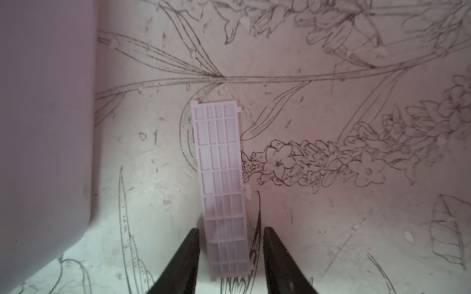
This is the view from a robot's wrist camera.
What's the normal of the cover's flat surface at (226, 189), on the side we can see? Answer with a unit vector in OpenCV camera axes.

(0.03, 0.13, -0.99)

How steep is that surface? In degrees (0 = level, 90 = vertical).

0 degrees.

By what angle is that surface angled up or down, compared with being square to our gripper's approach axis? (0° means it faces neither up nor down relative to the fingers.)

Up by 20 degrees.

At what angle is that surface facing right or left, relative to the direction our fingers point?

Right by 1 degree.

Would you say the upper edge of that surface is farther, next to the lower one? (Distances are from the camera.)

No.

